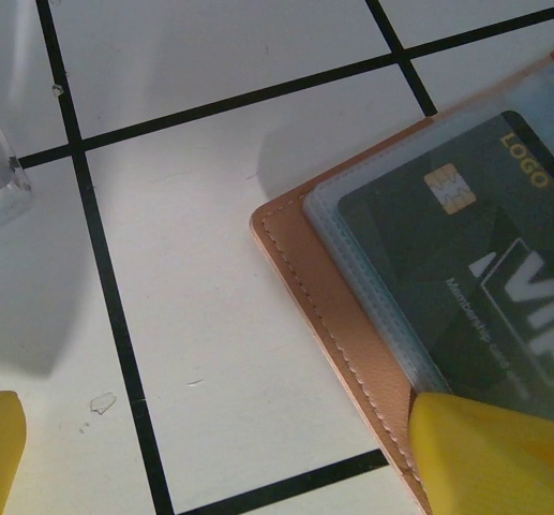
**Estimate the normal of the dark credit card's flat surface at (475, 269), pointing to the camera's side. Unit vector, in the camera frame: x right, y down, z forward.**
[0.11, -0.30, -0.95]

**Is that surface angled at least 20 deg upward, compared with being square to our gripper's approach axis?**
yes

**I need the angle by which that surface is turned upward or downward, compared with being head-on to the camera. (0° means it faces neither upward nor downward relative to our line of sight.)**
18 deg up

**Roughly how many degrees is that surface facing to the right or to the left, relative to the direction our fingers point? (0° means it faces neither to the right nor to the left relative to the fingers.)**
3 deg left

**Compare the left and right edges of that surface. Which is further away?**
right

